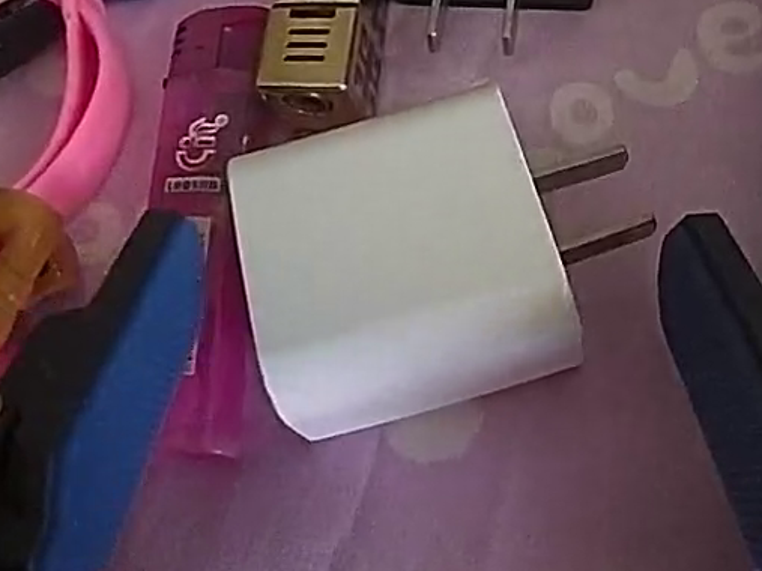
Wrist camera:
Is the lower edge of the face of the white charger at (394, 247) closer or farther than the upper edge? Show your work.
Normal (right, down, forward): x=-0.24, y=-0.45, z=-0.86
Result: Closer
